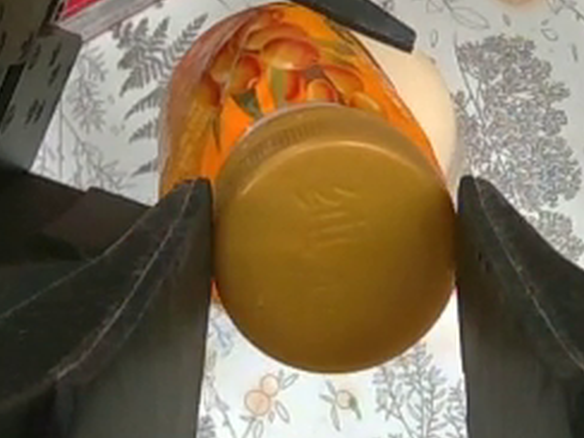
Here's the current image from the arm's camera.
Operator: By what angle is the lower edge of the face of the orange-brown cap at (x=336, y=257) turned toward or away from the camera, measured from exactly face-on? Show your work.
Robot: Normal (right, down, forward): x=0.04, y=0.30, z=-0.95
Result: 20° away
